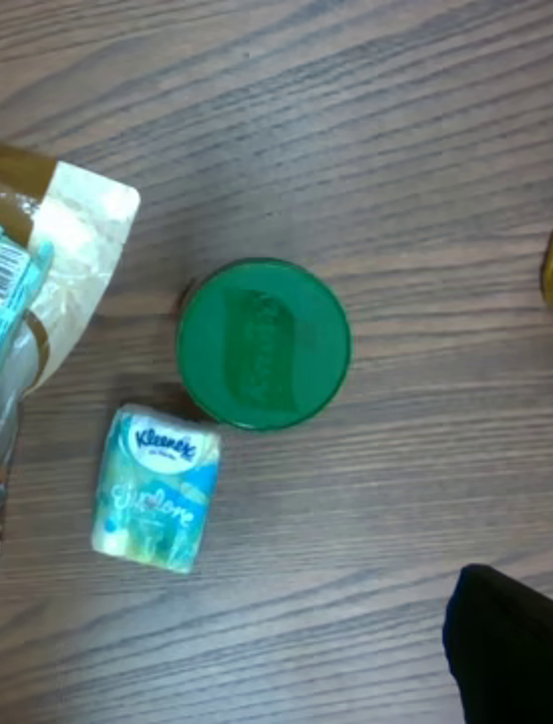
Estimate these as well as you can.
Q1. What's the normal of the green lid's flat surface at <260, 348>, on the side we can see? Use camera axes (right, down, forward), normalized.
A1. x=0.13, y=0.18, z=-0.98

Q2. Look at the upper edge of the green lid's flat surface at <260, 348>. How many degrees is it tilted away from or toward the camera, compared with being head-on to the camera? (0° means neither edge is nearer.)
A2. 9° toward the camera.

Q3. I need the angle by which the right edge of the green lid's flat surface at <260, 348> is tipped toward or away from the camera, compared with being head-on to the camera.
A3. 6° away from the camera.

